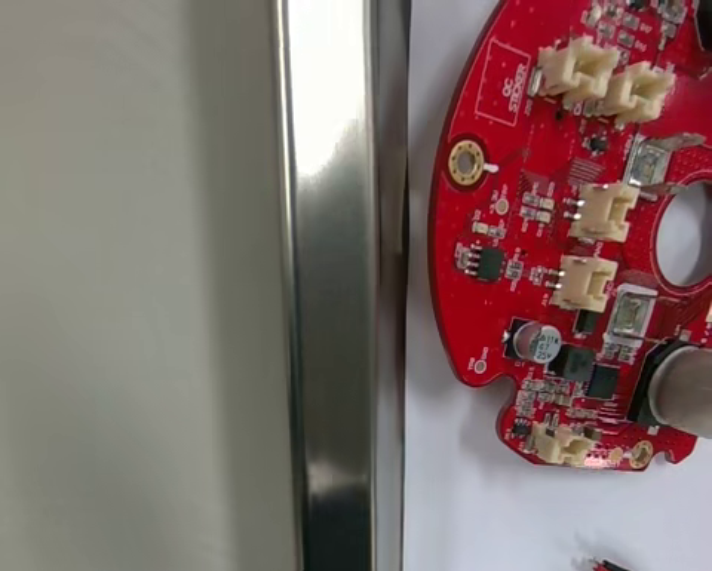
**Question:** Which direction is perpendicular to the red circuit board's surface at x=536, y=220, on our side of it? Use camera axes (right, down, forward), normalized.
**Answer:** x=0.31, y=0.04, z=-0.95

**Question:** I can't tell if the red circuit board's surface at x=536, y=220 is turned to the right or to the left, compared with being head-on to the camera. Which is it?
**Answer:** To the right.

